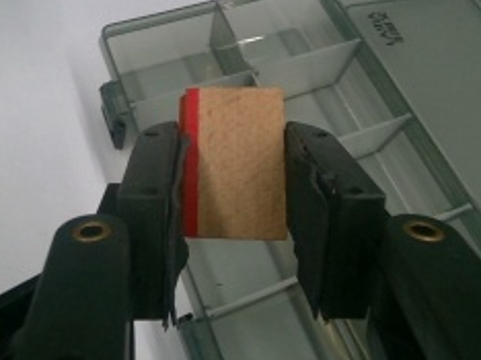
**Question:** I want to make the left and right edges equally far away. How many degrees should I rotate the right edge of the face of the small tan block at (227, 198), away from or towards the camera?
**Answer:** turn it 7 degrees towards the camera

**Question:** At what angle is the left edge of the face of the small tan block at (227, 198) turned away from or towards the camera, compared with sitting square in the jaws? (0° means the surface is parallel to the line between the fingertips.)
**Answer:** 3 degrees towards

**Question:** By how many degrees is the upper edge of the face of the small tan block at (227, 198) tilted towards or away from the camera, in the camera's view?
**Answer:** 14 degrees towards

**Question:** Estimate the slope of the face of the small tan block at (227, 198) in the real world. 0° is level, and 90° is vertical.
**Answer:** 33 degrees

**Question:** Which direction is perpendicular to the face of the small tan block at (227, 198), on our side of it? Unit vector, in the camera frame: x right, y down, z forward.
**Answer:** [0.15, 0.20, -0.97]

